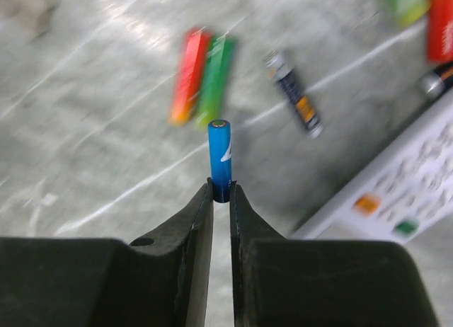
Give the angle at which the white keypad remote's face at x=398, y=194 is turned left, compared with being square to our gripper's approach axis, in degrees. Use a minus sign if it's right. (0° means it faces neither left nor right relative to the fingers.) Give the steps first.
Normal (right, down, forward): (-0.15, 0.53, -0.83)
Fingers: (0.02, -0.79, 0.62)
Result: 7

